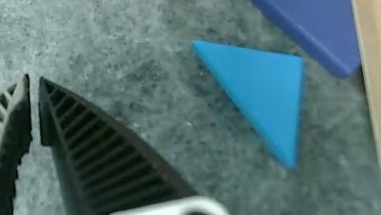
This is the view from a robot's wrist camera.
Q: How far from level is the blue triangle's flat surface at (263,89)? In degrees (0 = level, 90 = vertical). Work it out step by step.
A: Normal (right, down, forward): x=0.07, y=-0.07, z=-0.99
Up: x=0.10, y=-0.06, z=-0.99
Result: 2°.
